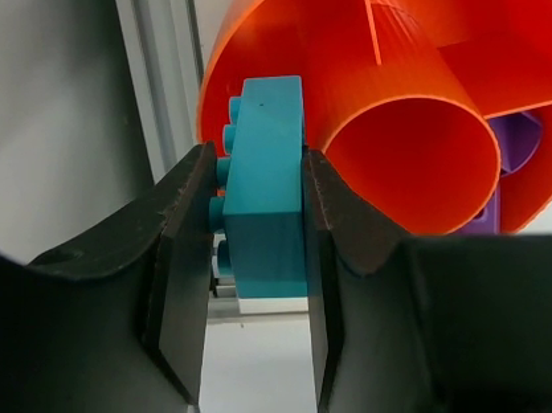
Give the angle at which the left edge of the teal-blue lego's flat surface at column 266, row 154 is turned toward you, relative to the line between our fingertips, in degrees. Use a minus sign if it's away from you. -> -3
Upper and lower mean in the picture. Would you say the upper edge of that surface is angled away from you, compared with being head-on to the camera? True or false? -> true
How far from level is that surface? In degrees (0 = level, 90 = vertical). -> 85°
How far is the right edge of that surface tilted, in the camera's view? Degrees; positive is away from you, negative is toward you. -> -7
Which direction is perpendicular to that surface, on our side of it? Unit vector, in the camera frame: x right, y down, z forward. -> [-0.07, -0.73, -0.68]
